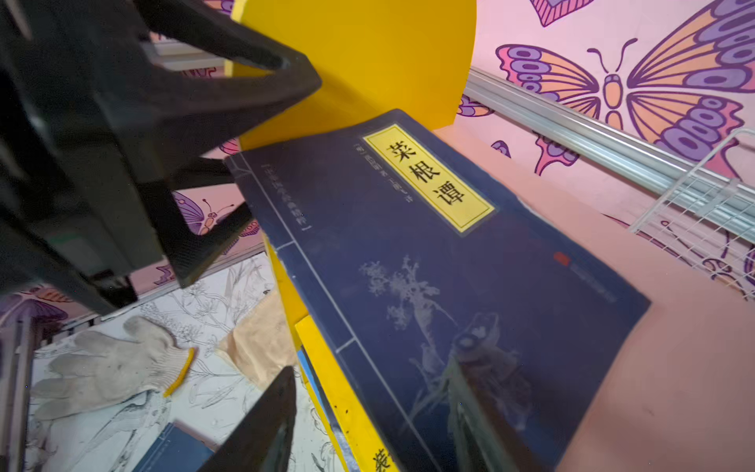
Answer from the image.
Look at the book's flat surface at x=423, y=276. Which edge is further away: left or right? The right edge.
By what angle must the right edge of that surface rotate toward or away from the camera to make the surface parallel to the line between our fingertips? Turn it 6 degrees toward the camera.
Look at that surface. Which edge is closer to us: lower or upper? The lower edge.
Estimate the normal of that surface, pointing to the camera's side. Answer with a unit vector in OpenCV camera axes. (0.13, -0.60, -0.79)
